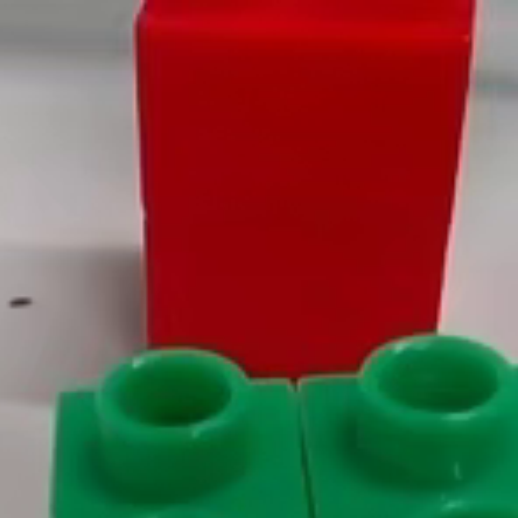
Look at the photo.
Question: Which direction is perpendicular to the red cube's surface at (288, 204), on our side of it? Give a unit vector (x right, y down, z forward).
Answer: x=-0.08, y=0.46, z=-0.89

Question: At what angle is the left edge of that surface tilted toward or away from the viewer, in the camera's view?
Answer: 4° away

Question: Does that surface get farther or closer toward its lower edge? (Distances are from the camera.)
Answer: farther

